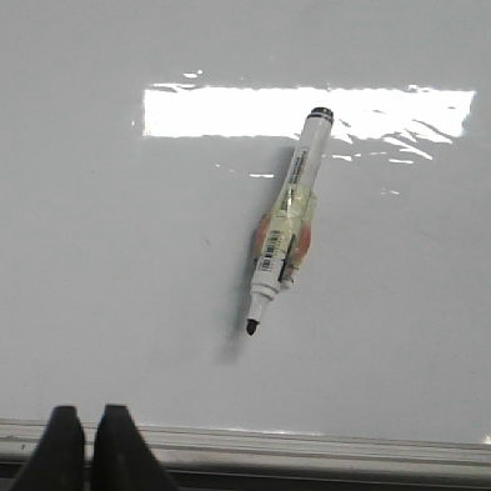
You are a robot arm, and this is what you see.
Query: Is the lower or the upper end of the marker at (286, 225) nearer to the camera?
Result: The lower end.
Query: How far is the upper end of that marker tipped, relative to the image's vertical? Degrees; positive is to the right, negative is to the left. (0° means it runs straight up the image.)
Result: 18
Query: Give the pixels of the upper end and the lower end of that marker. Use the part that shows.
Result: (324, 107) and (251, 335)
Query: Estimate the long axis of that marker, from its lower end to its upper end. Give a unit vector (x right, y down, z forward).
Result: [0.28, -0.89, 0.37]
